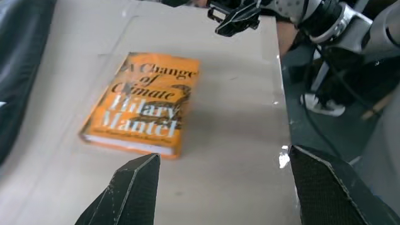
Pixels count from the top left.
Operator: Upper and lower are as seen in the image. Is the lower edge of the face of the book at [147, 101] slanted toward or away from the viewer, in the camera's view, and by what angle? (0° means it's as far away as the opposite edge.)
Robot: 45° toward the viewer.
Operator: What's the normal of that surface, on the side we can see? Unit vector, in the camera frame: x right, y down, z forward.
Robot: [0.05, -0.67, -0.74]
